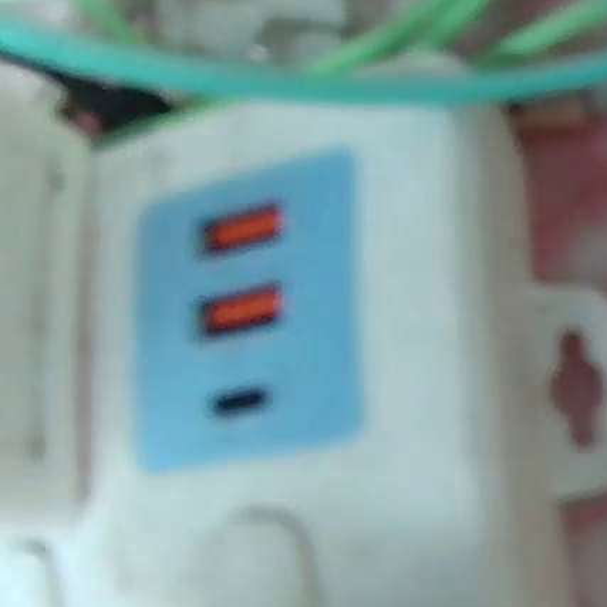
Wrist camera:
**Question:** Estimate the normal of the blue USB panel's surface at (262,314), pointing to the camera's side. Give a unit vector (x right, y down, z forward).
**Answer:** (-0.43, -0.27, -0.86)

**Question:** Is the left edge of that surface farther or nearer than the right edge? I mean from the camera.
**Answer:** Farther

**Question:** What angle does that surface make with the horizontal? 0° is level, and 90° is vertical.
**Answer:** 3 deg

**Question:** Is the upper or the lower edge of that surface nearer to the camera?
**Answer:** The lower edge

